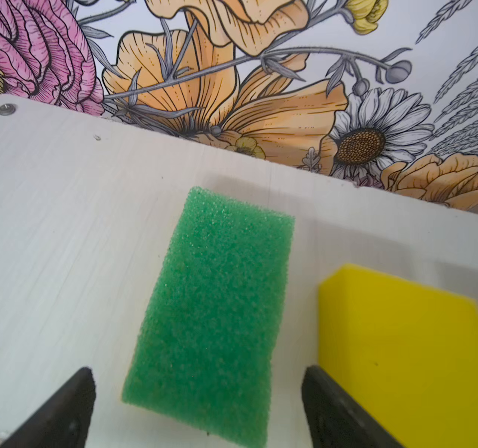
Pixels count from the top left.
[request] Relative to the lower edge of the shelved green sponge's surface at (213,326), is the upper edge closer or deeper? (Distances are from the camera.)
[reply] Deeper.
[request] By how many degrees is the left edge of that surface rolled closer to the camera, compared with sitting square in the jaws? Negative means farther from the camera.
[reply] 6
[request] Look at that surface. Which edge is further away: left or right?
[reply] Right.
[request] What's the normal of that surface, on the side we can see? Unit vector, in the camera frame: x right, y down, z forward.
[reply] x=0.24, y=-0.52, z=-0.82
